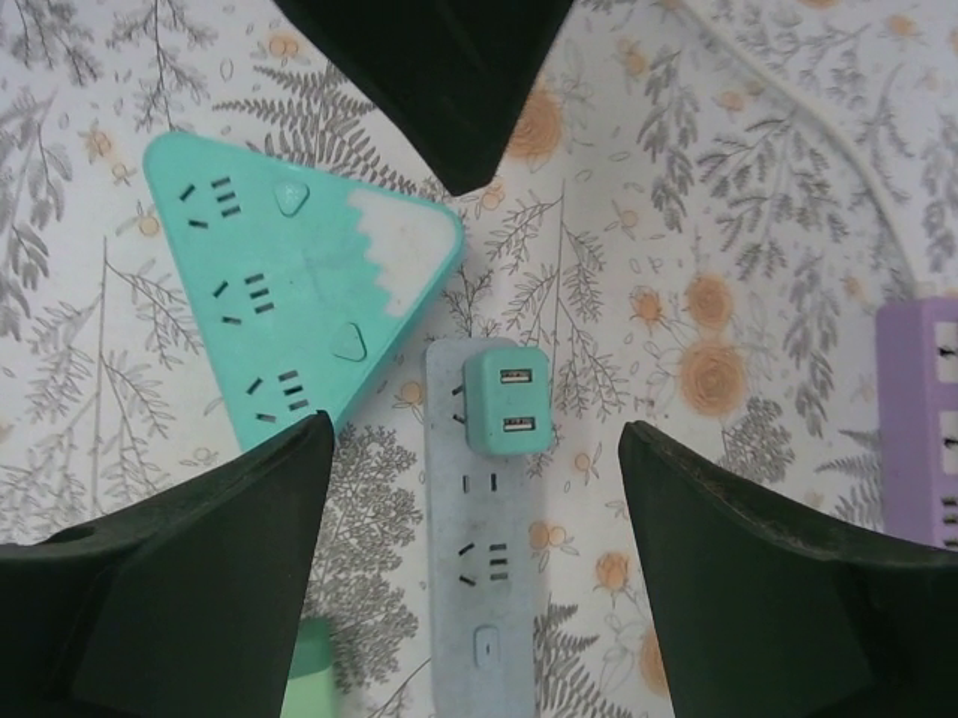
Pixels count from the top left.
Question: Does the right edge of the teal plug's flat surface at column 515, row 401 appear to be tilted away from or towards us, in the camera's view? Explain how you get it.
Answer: Normal (right, down, forward): [0.22, -0.10, -0.97]
Result: Away.

